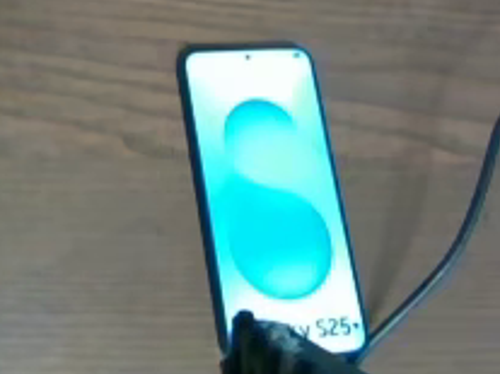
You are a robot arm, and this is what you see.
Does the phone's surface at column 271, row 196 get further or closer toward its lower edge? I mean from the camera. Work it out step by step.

Normal (right, down, forward): x=0.50, y=-0.14, z=-0.85
Result: closer

